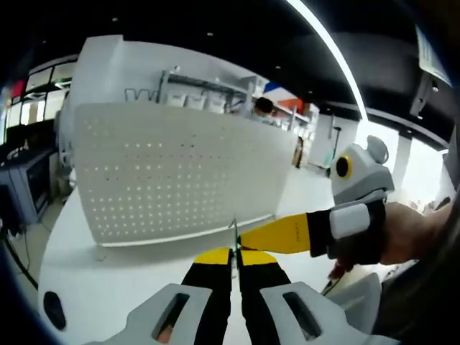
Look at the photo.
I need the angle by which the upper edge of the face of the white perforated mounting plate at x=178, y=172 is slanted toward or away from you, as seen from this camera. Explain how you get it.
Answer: Normal (right, down, forward): x=0.53, y=0.33, z=-0.78
Result: 20 degrees toward
